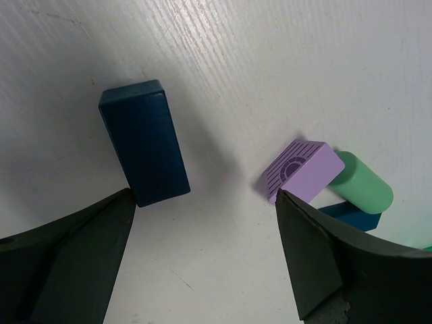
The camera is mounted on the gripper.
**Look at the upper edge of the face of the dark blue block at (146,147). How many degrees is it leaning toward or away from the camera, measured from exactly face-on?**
toward by 24°

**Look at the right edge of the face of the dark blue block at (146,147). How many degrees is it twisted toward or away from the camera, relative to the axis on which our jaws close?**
away by 16°

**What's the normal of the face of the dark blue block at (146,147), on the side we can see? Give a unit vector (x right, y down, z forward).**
x=0.27, y=0.45, z=-0.85

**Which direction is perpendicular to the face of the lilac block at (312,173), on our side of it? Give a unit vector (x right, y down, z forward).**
x=0.28, y=0.42, z=-0.87

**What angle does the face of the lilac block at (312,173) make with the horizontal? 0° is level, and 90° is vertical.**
2°

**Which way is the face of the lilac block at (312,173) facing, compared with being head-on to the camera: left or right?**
right

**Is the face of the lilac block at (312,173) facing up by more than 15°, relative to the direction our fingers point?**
yes

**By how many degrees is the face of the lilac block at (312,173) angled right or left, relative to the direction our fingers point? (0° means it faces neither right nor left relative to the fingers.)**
right by 18°

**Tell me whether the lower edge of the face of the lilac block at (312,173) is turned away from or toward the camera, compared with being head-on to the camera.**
away

